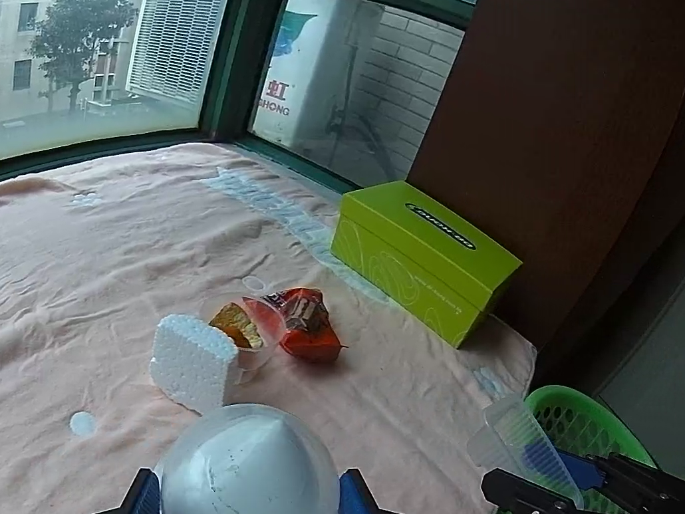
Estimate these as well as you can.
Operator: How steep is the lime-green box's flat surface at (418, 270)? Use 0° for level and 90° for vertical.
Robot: 84°
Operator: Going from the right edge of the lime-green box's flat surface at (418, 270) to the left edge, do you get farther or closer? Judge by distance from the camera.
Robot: farther
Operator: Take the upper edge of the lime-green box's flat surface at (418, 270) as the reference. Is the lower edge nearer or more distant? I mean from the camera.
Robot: more distant
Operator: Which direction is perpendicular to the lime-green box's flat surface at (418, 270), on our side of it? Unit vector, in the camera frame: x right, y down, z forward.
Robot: (-0.61, 0.27, -0.75)
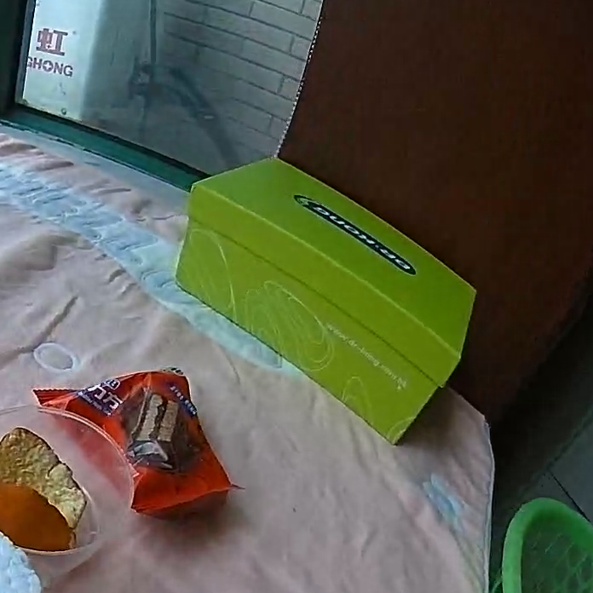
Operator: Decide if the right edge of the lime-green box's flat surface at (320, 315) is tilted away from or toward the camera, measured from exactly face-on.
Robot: toward the camera
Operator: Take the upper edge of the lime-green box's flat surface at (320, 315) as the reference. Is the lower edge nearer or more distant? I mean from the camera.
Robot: more distant
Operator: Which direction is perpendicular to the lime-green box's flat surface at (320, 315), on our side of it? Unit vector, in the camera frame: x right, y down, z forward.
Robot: (-0.39, 0.33, -0.86)
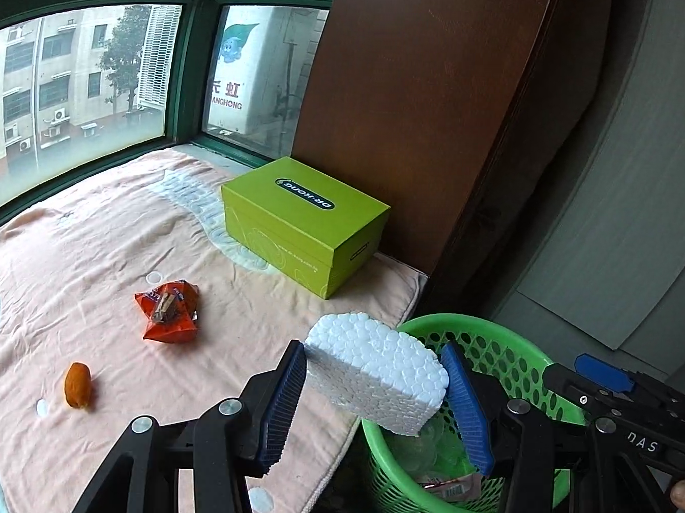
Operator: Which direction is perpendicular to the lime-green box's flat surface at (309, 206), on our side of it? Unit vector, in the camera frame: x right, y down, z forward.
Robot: (0.15, -0.73, -0.67)
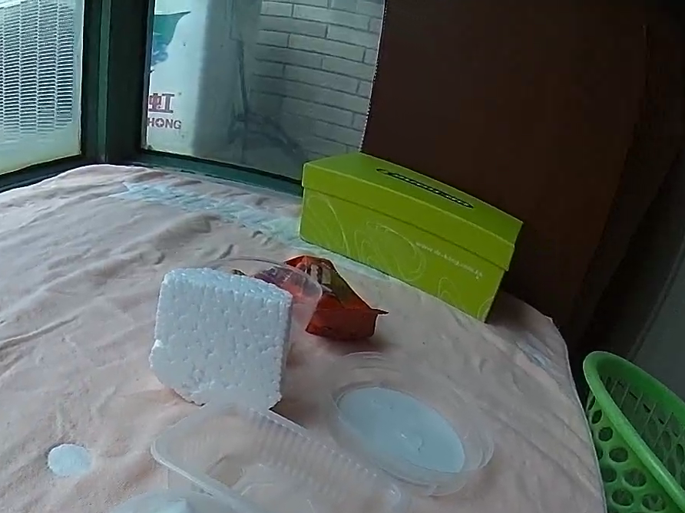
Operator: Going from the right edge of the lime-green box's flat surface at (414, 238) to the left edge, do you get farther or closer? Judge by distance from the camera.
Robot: farther
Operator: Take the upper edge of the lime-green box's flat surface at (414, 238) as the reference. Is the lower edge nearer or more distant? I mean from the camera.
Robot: more distant
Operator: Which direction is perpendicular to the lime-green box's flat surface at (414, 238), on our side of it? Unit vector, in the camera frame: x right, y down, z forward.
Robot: (-0.40, 0.28, -0.87)
